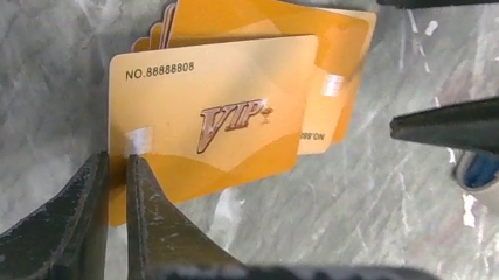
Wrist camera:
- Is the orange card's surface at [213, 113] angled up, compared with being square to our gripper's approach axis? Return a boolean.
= True
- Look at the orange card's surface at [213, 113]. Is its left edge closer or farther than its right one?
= Closer
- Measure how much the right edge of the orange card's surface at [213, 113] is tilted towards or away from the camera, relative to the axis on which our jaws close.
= Away by 31°
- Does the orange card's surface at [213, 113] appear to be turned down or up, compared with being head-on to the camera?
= Down
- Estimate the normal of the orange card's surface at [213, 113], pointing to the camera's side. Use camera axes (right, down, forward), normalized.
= x=0.66, y=0.37, z=-0.65
